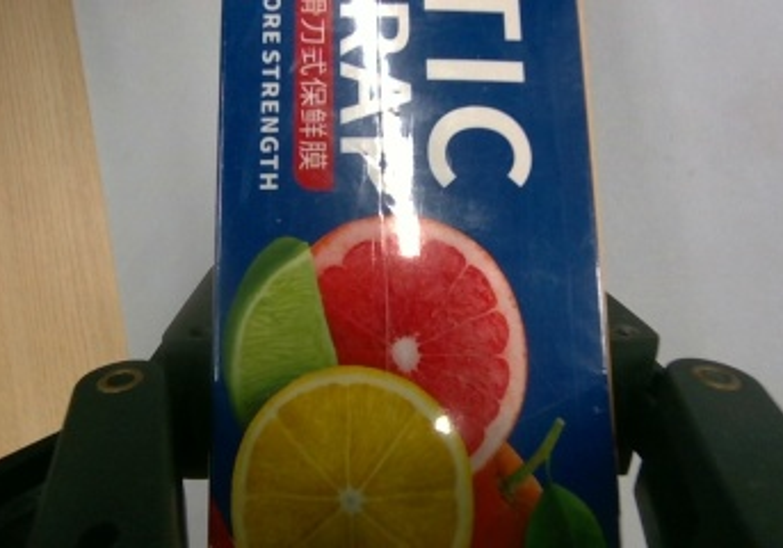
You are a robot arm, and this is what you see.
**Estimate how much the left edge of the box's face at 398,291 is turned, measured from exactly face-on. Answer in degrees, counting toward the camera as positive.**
5

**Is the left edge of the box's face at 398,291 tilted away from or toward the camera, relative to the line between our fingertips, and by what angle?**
0°

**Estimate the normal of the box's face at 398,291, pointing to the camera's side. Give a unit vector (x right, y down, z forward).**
x=0.08, y=-0.15, z=-0.99

